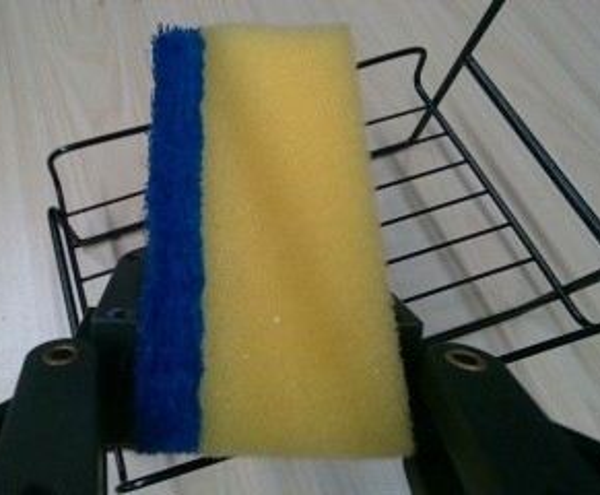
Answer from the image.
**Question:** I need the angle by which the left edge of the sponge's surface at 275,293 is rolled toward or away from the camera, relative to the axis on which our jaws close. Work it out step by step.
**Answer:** Normal (right, down, forward): x=0.21, y=-0.30, z=-0.93
Line between the fingertips: x=0.97, y=0.01, z=0.24
Result: 1 degree away from the camera

